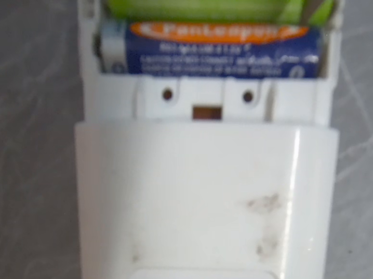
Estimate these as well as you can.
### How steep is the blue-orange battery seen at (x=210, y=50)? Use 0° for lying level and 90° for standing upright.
7 deg

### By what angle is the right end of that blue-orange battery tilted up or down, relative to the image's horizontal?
down by 2 deg

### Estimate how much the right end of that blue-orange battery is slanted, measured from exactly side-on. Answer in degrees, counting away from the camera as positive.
0

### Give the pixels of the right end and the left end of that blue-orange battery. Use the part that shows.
(x=321, y=53) and (x=100, y=47)

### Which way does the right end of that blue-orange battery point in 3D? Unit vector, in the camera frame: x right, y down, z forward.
(1.00, 0.02, -0.06)

